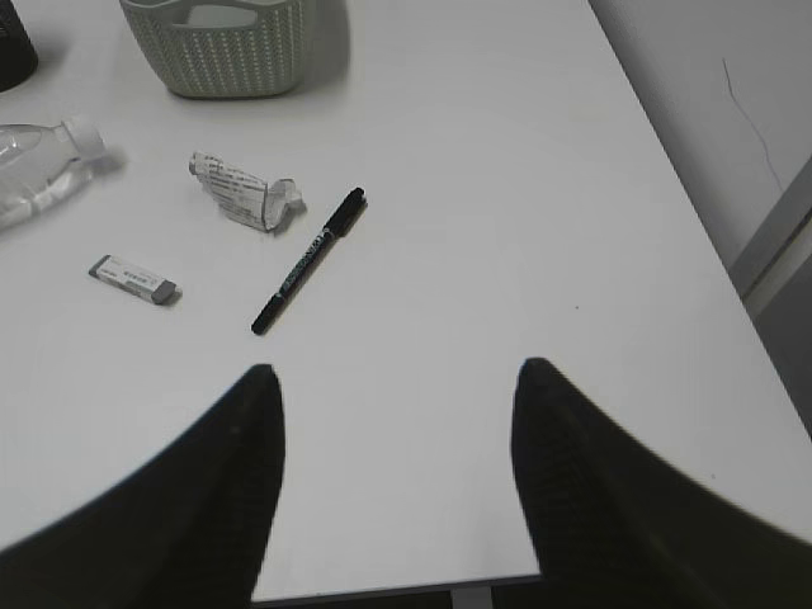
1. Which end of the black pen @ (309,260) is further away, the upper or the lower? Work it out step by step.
Ends: upper (363,190); lower (253,332)
Axis, lower to upper (right, down, forward): [0.45, -0.73, 0.51]
Result: The upper end.
